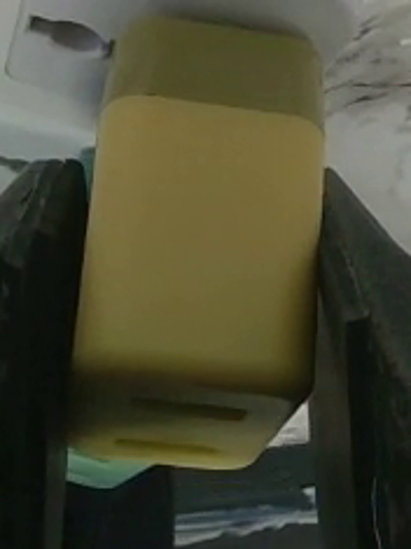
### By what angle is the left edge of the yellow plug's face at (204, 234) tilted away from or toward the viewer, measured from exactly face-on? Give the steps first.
Normal (right, down, forward): [0.13, -0.20, -0.97]
Result: Toward by 7 deg

